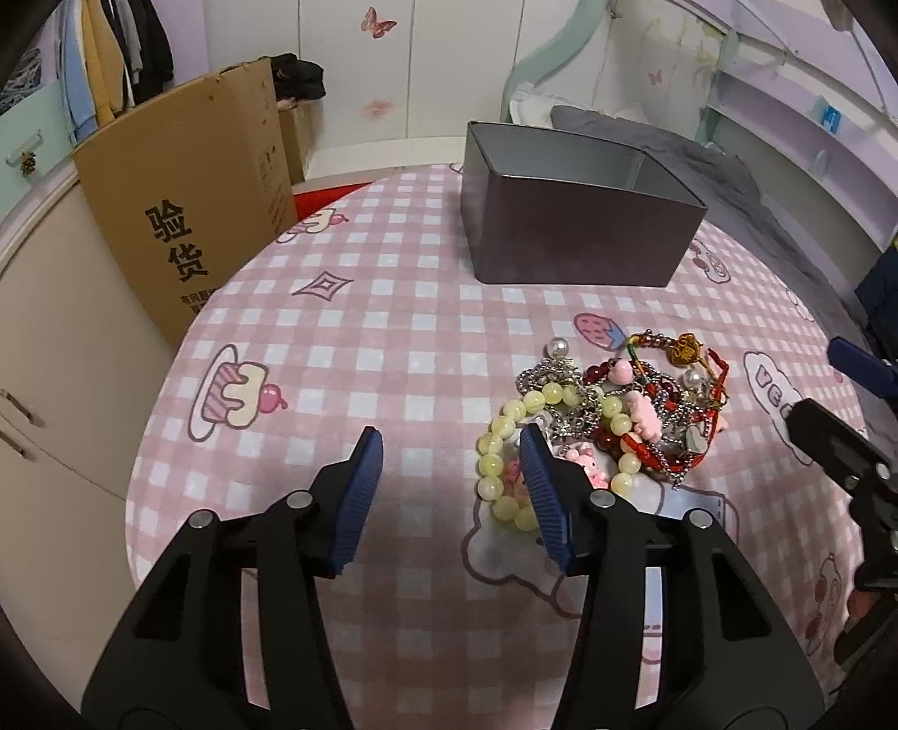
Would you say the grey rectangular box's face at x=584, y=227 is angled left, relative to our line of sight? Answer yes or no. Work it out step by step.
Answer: Normal (right, down, forward): (0.09, 0.83, -0.56)
Result: No.
